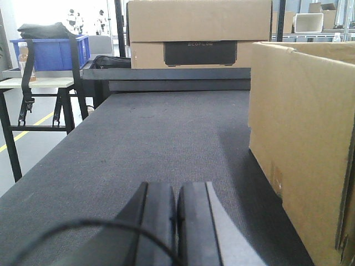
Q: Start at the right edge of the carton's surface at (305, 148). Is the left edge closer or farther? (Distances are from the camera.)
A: Farther
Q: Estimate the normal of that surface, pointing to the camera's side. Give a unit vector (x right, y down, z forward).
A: x=-1.00, y=0.06, z=0.05
